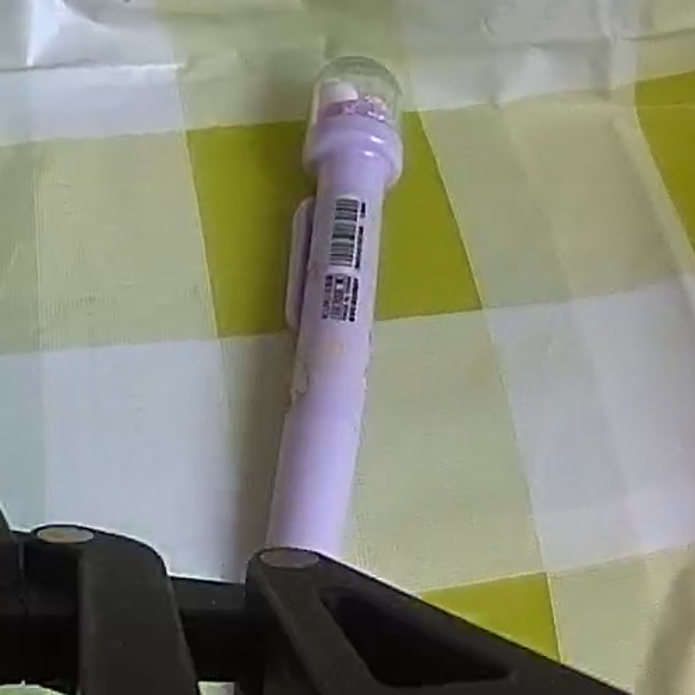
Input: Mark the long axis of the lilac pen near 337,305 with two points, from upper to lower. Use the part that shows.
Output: 349,57 and 305,551
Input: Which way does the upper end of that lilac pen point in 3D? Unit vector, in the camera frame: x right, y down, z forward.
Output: [0.08, -0.88, 0.46]
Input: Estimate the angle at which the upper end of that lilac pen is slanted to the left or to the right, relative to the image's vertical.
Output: 5 degrees right
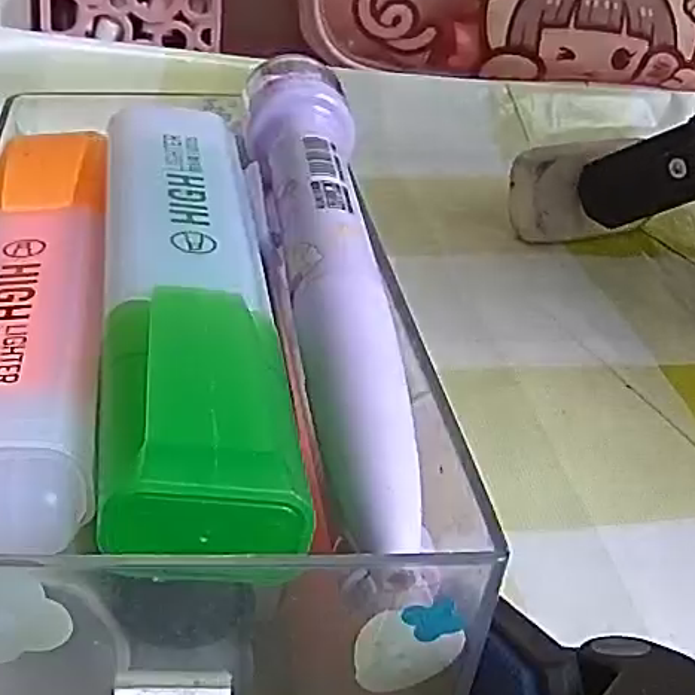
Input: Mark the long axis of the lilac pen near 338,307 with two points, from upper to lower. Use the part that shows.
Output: 280,57 and 391,559
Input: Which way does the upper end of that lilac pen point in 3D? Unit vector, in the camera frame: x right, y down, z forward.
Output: [-0.13, -0.59, 0.80]
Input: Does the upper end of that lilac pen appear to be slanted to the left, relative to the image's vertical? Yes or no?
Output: yes
